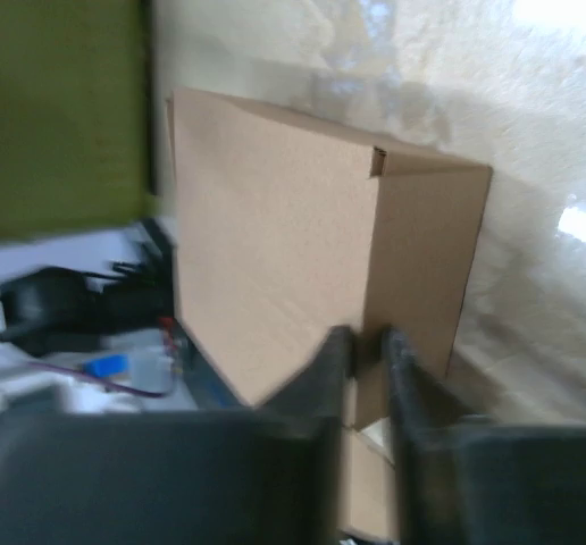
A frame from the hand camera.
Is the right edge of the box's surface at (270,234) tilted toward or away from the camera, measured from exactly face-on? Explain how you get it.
Normal (right, down, forward): (-0.87, 0.15, -0.47)
Result: Toward the camera.
